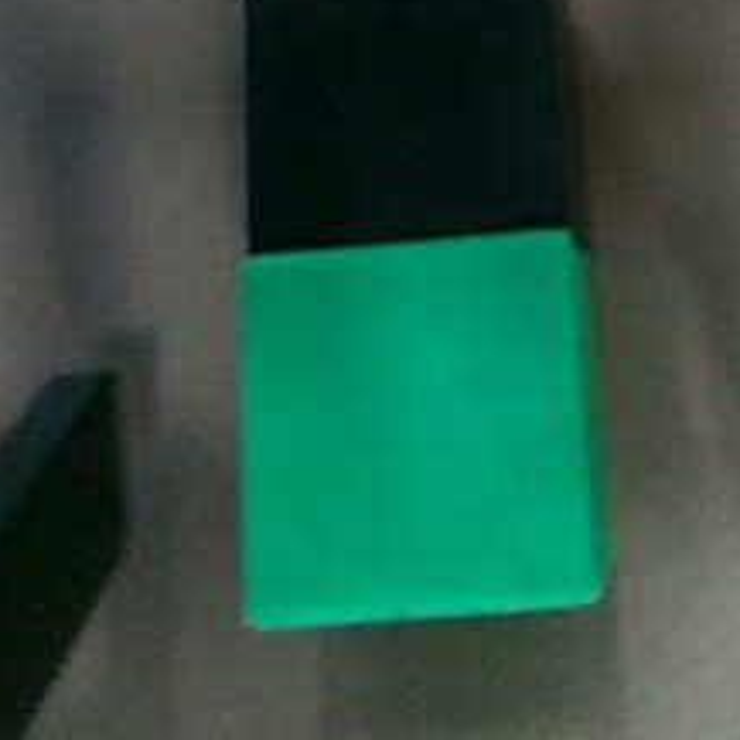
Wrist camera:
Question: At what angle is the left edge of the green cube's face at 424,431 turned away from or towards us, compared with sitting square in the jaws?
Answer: 7° away.

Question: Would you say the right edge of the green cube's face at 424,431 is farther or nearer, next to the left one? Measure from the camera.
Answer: Nearer.

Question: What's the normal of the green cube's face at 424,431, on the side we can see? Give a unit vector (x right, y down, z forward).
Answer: (-0.25, -0.02, -0.97)

